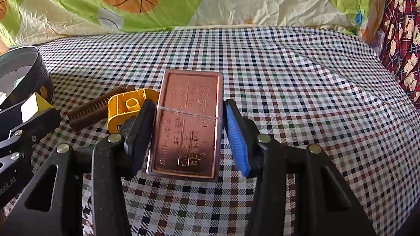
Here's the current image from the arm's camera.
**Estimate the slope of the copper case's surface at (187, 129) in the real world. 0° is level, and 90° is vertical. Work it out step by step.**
Normal (right, down, forward): [0.07, -0.30, -0.95]
Up: [0.02, -0.62, -0.79]
Result: 21°

